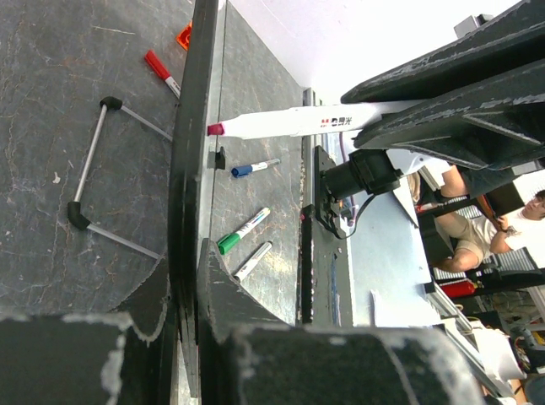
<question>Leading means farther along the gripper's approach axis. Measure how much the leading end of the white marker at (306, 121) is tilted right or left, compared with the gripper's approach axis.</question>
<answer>70° right</answer>
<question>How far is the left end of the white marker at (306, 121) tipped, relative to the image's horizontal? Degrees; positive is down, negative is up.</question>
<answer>7</answer>
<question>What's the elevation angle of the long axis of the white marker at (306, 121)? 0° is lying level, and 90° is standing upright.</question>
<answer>29°</answer>
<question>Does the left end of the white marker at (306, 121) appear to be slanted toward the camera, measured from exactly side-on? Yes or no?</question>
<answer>yes</answer>
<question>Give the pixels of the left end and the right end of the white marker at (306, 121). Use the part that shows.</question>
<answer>(207, 133) and (421, 107)</answer>
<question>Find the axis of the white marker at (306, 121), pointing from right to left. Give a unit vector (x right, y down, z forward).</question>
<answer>x=-0.84, y=0.18, z=-0.52</answer>
